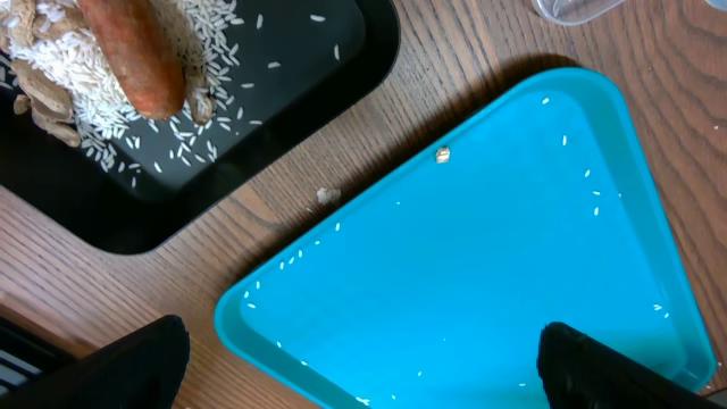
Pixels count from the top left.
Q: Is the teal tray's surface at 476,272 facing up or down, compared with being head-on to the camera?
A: down
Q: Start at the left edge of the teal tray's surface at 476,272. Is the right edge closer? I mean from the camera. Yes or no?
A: no
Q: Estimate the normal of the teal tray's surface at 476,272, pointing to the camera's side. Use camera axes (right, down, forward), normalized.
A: (0.11, 0.50, -0.86)
